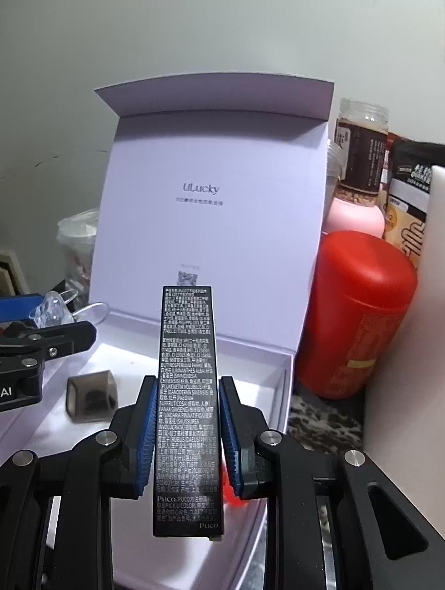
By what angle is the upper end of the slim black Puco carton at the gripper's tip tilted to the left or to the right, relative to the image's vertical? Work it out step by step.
Ends: upper (189, 285); lower (187, 537)
Result: To the right by 1 degree

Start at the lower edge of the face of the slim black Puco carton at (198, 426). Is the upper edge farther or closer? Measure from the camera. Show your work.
Normal (right, down, forward): (0.06, -0.67, -0.74)
Result: Farther

